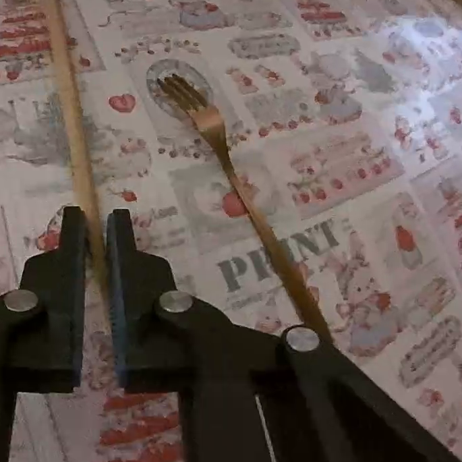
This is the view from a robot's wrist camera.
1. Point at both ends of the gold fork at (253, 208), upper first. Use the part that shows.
(173, 70) and (322, 349)
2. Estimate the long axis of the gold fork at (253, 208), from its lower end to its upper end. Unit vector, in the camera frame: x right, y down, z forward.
[-0.46, -0.88, 0.15]
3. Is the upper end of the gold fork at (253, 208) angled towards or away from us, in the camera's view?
Away from us.
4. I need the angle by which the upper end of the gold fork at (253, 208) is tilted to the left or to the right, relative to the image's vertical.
28 deg to the left.
